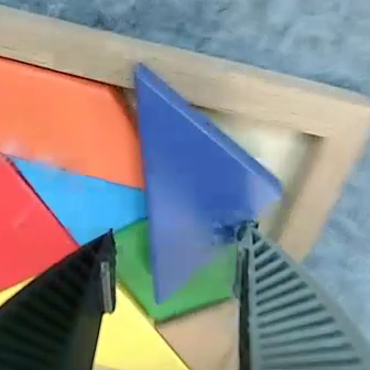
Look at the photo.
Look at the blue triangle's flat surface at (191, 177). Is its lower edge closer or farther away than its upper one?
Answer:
Farther away.
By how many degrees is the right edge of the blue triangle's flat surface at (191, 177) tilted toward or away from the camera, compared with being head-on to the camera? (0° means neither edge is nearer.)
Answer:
Toward by 3°.
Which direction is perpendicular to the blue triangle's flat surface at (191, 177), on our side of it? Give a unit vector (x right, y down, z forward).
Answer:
[-0.05, 0.54, -0.84]
